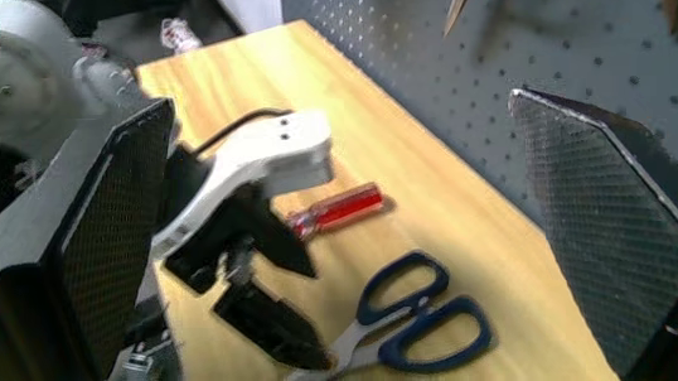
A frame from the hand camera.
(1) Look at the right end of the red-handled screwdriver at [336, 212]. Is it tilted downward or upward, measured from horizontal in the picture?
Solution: up
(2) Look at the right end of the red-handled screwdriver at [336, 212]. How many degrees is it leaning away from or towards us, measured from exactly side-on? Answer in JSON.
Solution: {"direction": "away", "degrees": 14}
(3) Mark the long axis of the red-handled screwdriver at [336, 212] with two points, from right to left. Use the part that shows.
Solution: [382, 195] and [290, 229]
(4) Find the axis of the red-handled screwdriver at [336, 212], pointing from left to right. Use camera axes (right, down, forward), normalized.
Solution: [0.91, -0.33, 0.26]
